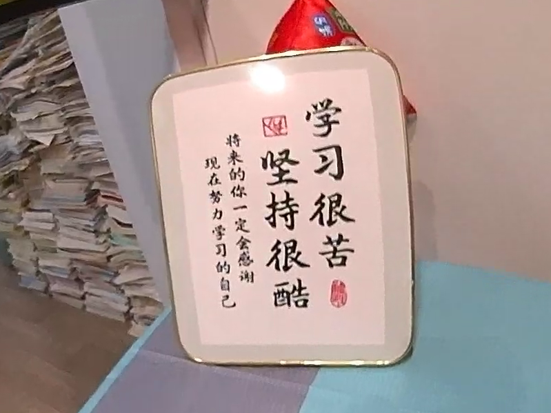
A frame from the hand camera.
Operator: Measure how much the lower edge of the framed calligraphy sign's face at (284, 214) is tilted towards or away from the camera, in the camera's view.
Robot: away by 3°
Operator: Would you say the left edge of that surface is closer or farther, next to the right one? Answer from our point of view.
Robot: farther
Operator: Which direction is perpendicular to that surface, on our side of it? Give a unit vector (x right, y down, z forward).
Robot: [-0.19, 0.03, -0.98]
